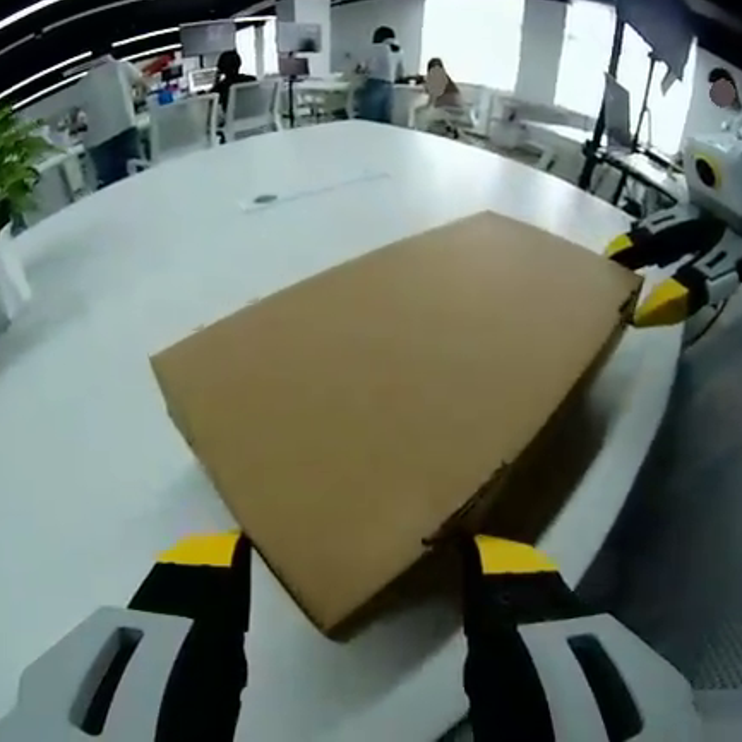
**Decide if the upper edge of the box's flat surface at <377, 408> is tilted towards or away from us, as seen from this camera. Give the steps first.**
Normal (right, down, forward): (-0.02, -0.70, -0.72)
Result: away from us

